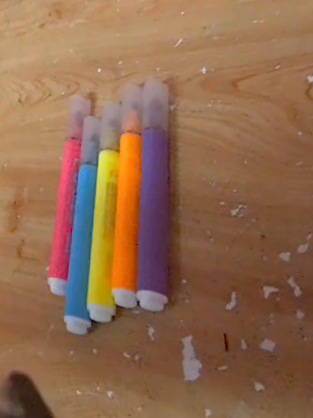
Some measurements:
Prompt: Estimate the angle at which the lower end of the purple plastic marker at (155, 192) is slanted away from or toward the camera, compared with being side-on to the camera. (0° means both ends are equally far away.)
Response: 28° toward the camera

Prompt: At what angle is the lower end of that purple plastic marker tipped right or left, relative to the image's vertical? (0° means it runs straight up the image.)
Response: 1° left

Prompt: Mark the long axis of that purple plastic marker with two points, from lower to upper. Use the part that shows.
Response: (153, 311) and (156, 79)

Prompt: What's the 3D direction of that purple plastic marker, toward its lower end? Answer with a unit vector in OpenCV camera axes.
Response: [-0.05, 0.90, -0.44]

